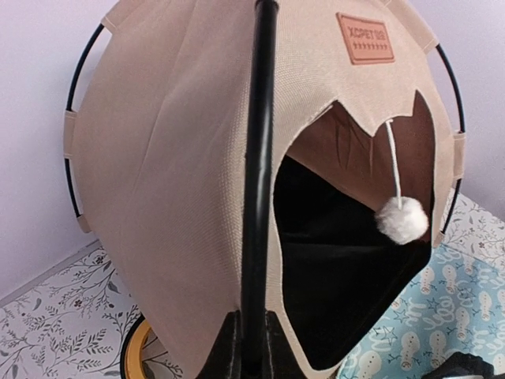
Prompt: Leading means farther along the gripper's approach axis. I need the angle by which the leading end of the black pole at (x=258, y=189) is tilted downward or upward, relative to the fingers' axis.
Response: upward by 64°

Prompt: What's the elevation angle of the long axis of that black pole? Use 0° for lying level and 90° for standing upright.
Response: 48°

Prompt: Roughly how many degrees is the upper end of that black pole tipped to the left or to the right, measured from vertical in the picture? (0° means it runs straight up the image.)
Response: to the right by 2°

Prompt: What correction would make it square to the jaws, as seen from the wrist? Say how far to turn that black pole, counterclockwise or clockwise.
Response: turn it counterclockwise by 3°

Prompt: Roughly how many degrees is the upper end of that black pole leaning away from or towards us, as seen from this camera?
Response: 0°

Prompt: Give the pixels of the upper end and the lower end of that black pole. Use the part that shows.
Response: (x=265, y=0) and (x=249, y=378)

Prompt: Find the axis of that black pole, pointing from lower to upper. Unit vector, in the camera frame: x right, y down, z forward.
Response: [0.04, -1.00, 0.00]

